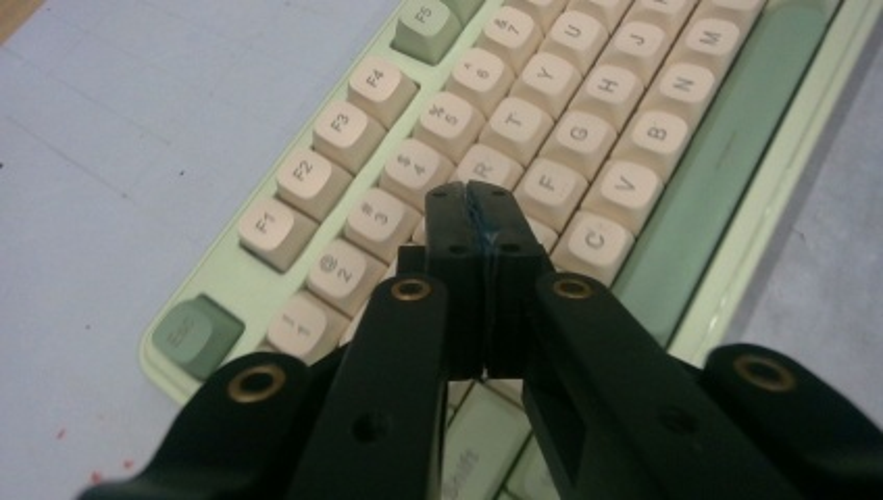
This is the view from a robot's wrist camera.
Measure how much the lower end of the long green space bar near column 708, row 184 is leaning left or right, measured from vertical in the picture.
left by 28°
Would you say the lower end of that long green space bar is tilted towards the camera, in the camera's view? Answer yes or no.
yes
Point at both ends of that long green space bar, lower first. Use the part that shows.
column 632, row 328 and column 807, row 0
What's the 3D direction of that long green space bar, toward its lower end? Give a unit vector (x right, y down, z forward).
(-0.54, 0.82, -0.19)
